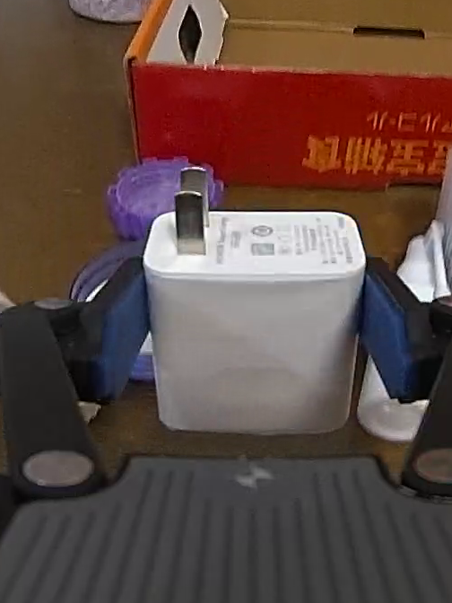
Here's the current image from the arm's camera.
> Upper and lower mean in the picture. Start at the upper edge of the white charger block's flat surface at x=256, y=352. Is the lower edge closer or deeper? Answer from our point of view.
Deeper
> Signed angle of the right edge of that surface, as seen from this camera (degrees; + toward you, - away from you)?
1
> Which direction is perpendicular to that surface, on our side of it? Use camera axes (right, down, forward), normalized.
(-0.06, 0.55, -0.83)
